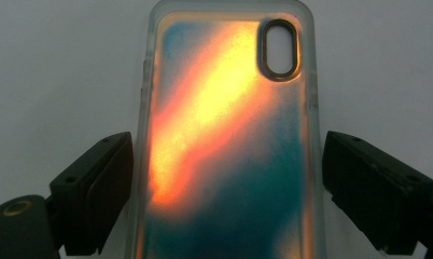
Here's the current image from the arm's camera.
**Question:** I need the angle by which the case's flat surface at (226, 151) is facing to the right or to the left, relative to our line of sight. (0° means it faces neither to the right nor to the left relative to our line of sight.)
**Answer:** Right by 3°.

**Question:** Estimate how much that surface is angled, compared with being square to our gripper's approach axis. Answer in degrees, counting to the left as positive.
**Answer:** 2

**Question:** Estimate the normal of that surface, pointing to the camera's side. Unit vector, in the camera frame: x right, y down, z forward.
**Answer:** (0.02, -0.17, -0.99)

